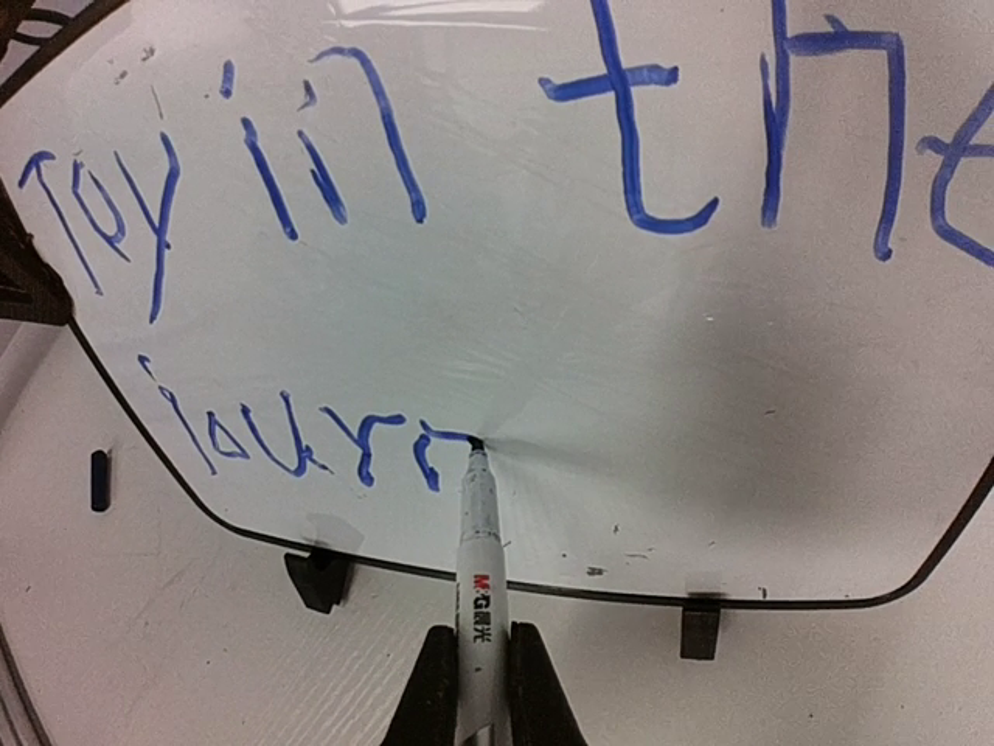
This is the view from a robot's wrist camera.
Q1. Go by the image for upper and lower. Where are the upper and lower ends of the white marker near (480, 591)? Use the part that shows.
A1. (477, 438) and (483, 745)

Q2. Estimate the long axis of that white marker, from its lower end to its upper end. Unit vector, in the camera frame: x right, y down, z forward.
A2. (-0.04, -0.49, 0.87)

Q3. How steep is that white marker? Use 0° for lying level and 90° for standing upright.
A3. 30°

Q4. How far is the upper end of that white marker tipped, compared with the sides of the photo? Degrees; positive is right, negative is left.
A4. -1

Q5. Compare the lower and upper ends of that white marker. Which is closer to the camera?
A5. the lower end

